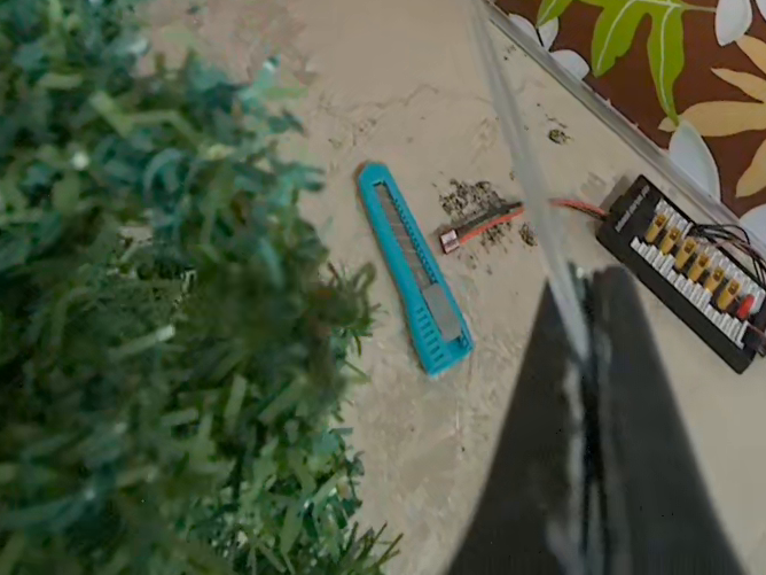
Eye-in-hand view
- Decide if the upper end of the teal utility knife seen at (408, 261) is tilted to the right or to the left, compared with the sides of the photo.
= left
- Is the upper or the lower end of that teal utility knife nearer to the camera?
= lower
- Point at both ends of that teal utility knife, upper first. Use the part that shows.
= (366, 164) and (454, 366)
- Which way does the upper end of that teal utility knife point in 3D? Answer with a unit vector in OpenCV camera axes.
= (-0.41, -0.81, 0.42)
